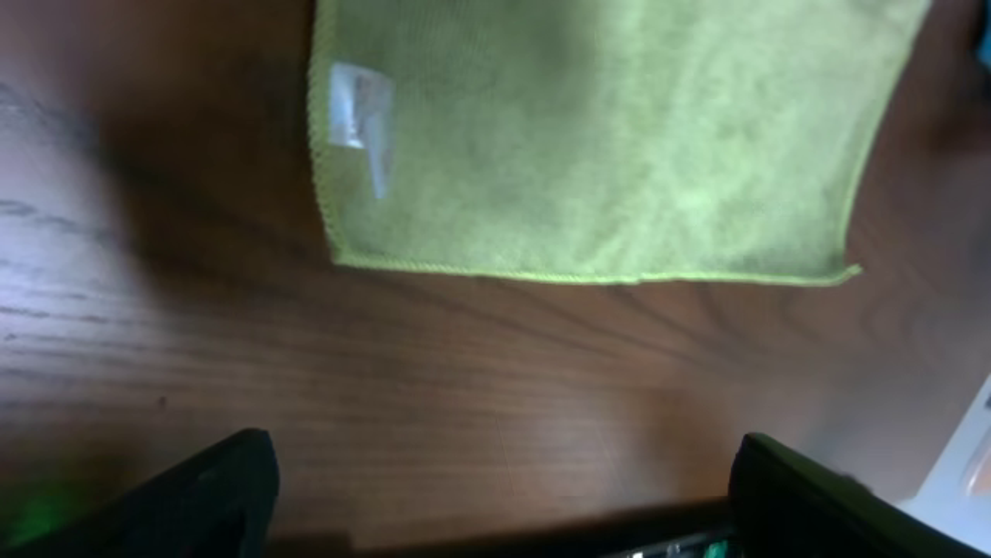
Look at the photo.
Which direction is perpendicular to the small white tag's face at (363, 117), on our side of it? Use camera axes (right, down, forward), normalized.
[0.52, 0.36, -0.77]
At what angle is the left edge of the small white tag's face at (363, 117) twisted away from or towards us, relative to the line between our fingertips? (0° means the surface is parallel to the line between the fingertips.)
32 degrees towards
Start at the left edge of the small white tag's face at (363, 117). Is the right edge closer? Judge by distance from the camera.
no
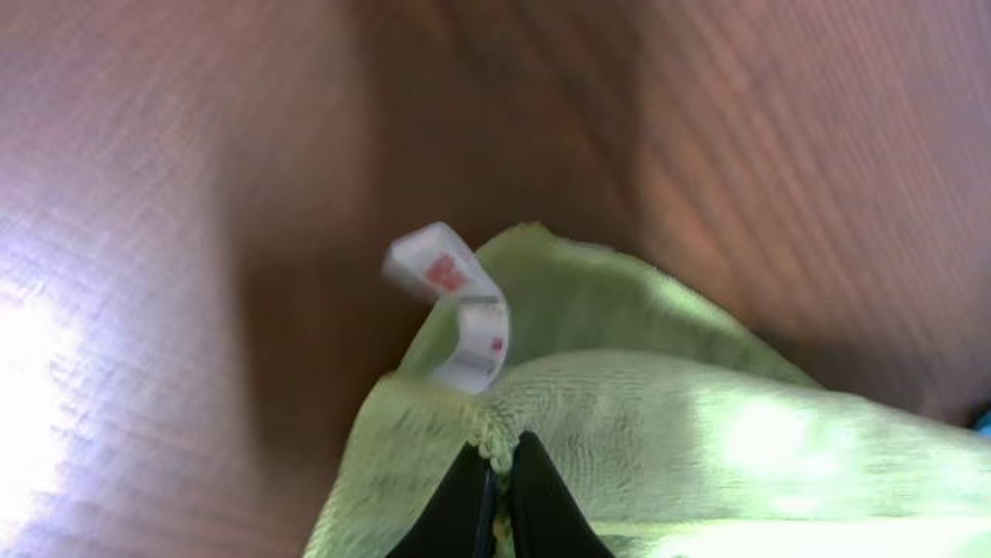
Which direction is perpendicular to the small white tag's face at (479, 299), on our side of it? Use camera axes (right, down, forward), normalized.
[0.39, 0.08, -0.92]
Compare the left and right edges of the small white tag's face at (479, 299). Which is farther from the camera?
right
